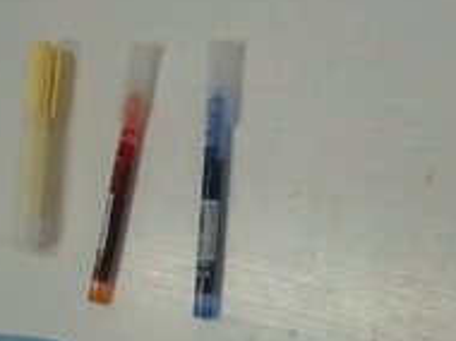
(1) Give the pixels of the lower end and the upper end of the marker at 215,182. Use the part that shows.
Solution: 204,318 and 225,41
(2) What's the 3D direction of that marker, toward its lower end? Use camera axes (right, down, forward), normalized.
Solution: (-0.06, 0.96, -0.28)
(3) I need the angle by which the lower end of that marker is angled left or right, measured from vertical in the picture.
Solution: left by 4°
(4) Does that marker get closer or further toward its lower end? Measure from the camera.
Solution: closer
